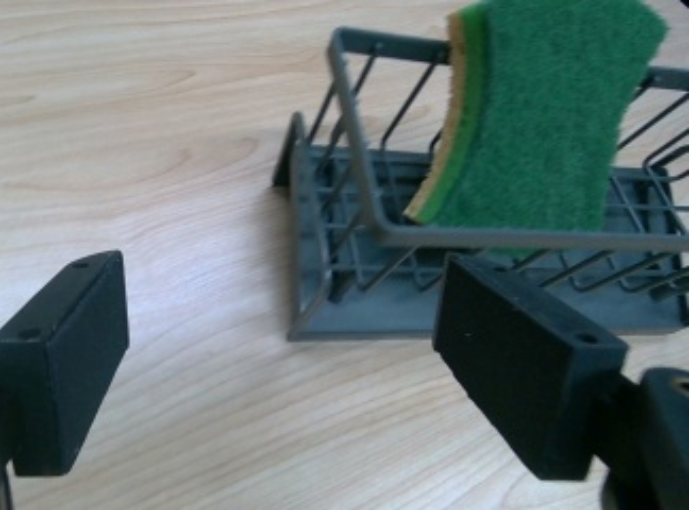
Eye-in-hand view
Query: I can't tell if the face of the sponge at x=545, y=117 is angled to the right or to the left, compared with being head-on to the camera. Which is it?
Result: to the right
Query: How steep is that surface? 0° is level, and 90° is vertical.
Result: 41 degrees
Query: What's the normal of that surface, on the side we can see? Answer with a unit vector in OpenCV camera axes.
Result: x=0.31, y=0.24, z=-0.92
